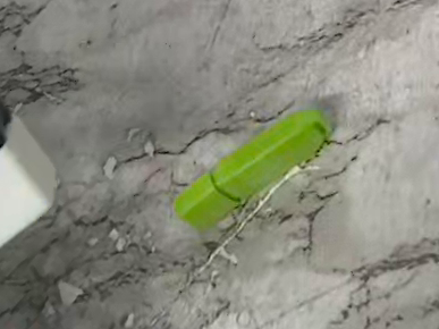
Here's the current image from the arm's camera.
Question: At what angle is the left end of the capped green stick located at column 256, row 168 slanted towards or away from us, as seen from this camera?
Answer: away by 15 degrees

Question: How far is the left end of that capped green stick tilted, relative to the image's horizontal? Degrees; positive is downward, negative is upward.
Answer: 36

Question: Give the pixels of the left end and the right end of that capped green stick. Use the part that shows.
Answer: column 181, row 223 and column 326, row 116

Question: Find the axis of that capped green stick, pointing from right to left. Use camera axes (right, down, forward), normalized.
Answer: (-0.79, 0.54, 0.29)

